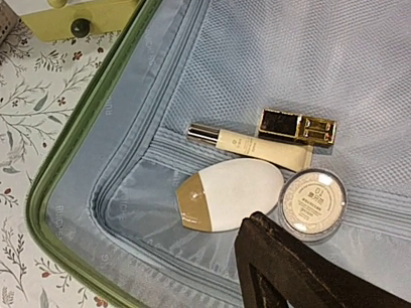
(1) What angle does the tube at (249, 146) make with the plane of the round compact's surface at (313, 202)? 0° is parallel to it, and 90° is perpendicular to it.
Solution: 19 degrees
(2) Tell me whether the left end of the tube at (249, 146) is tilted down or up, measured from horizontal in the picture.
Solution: Up
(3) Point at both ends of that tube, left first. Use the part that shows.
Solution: (187, 130) and (311, 161)
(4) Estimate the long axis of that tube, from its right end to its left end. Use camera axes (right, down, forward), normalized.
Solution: x=-0.96, y=-0.27, z=-0.04
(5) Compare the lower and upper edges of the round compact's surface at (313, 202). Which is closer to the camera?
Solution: The lower edge
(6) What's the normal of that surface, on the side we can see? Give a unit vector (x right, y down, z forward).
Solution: x=-0.21, y=-0.36, z=-0.91
